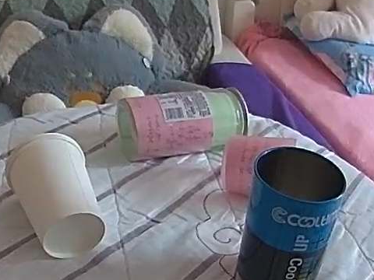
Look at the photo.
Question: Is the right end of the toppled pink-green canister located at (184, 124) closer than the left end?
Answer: No

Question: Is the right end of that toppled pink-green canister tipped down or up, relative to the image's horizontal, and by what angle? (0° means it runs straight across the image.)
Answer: Up by 9 deg

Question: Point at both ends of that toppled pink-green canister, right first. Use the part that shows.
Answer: (249, 114) and (118, 134)

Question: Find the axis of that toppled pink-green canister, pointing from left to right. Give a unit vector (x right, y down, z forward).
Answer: (0.91, -0.16, 0.37)

